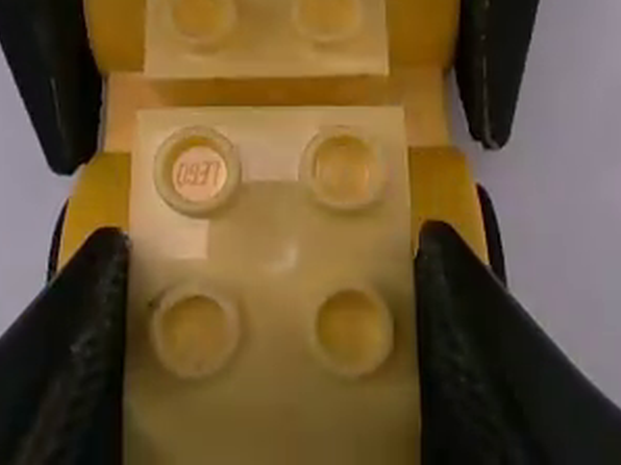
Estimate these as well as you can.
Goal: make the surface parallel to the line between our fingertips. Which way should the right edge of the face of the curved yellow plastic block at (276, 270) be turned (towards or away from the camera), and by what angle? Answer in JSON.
{"turn": "away", "degrees": 1}

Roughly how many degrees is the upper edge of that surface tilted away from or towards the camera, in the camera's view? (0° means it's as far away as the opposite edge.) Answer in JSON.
{"direction": "away", "degrees": 4}

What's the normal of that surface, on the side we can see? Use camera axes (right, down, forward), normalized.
[0.02, -0.11, -0.99]

